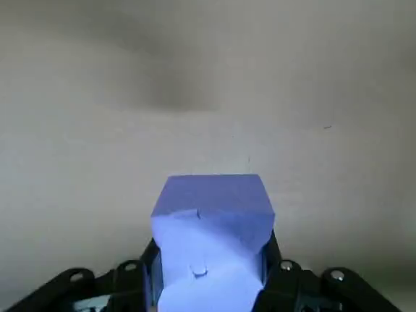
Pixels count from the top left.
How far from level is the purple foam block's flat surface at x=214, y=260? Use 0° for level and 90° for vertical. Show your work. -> Normal (right, down, forward): x=0.00, y=0.19, z=-0.98
Up: x=0.08, y=0.29, z=-0.95
Result: 8°
